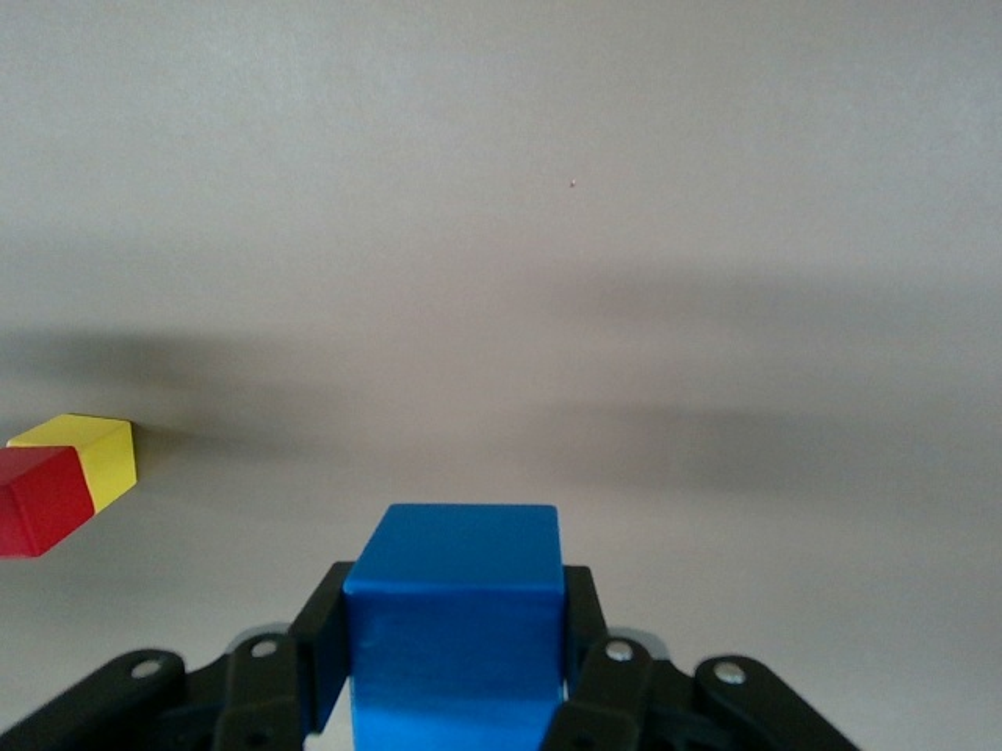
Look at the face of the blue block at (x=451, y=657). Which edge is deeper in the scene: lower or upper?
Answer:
The lower edge
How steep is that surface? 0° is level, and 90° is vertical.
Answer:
13 degrees
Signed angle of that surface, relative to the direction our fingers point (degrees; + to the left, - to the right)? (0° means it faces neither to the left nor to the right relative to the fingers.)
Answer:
1
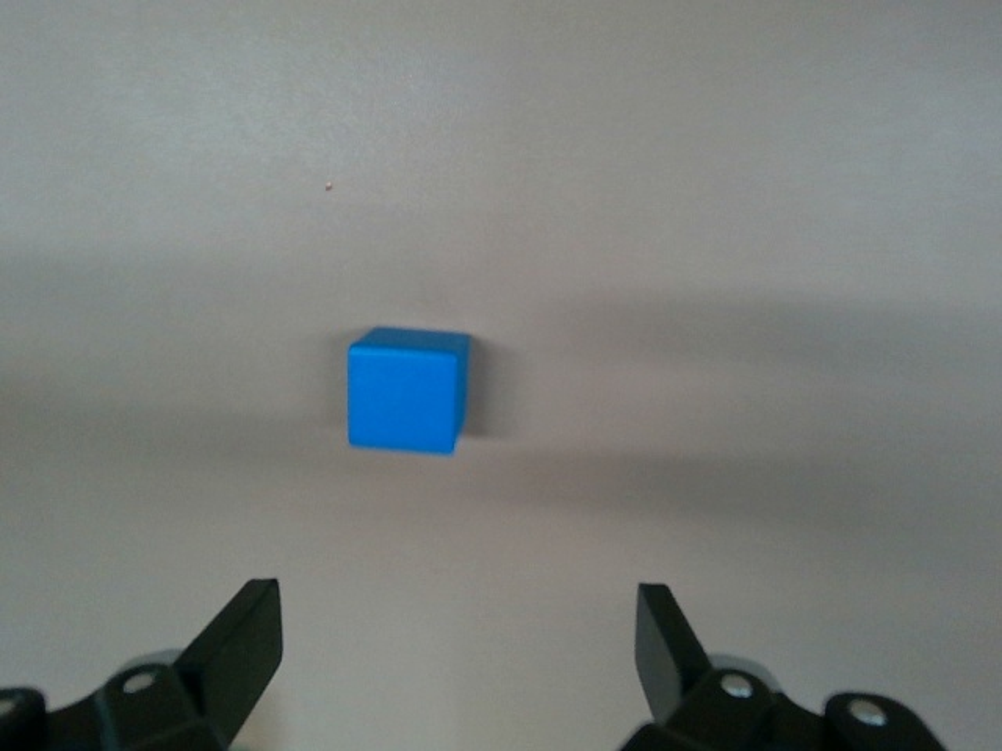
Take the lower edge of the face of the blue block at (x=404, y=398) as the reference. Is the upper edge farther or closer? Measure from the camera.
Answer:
Closer
